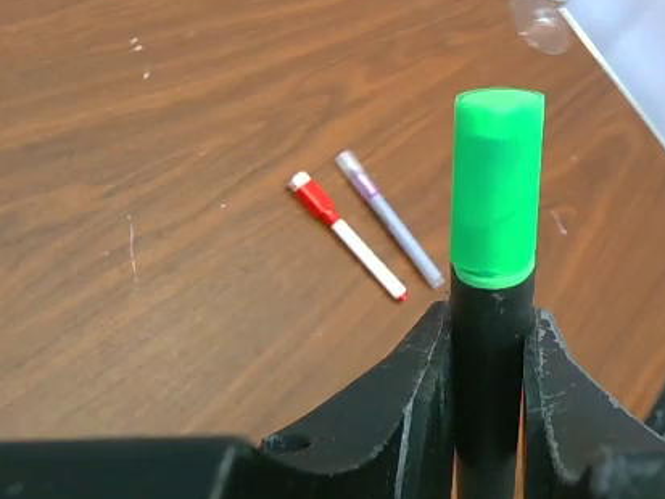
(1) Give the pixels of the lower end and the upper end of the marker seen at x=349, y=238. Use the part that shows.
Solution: x=404, y=298 and x=293, y=176
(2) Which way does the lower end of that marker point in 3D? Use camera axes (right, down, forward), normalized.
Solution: (0.66, 0.75, 0.01)
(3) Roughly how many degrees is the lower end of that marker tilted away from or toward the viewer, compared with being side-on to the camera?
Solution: 1° away
